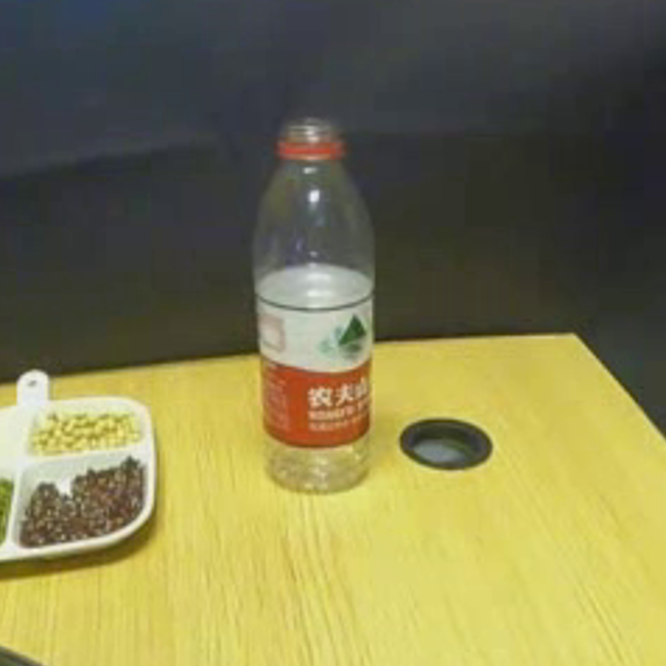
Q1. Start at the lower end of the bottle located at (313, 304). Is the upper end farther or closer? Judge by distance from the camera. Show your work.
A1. Ends: upper (303, 118); lower (318, 491)
Axis, lower to upper (right, down, forward): (-0.01, -0.97, -0.26)
Result: Closer

